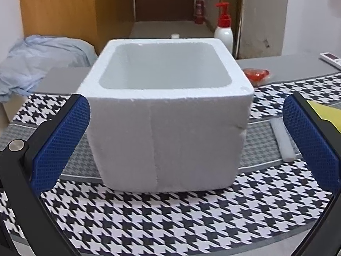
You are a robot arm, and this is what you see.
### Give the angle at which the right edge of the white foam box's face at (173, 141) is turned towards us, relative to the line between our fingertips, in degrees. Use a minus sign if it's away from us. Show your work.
Normal (right, down, forward): [0.04, 0.65, -0.76]
Line between the fingertips: [1.00, 0.01, -0.05]
Result: -5

